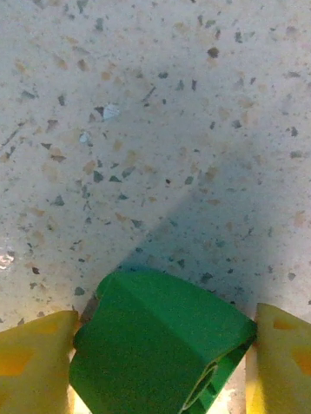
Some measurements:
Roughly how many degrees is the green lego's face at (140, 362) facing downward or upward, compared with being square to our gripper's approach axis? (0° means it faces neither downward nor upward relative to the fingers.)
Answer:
36° up.
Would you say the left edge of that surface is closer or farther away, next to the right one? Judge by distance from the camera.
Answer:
Farther away.
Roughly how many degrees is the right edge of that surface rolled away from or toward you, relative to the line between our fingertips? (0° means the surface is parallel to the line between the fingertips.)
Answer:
25° toward.
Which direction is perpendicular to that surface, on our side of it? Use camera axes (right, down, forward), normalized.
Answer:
(-0.44, -0.14, -0.89)
